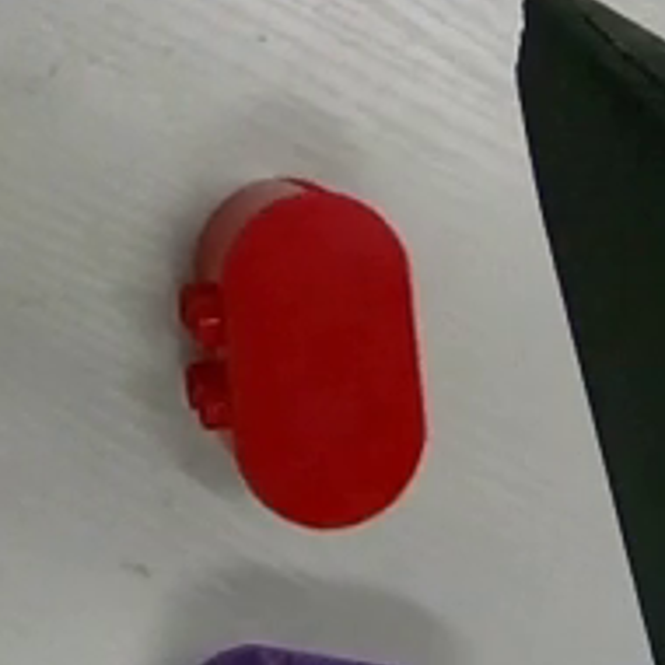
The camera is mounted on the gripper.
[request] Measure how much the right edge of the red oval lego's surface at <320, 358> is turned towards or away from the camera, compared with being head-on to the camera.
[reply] Away by 14°.
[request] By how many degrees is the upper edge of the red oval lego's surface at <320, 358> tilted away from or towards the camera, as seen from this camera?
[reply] Towards by 11°.
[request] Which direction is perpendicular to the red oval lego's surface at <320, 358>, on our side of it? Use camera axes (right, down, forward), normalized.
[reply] (0.24, 0.17, -0.96)
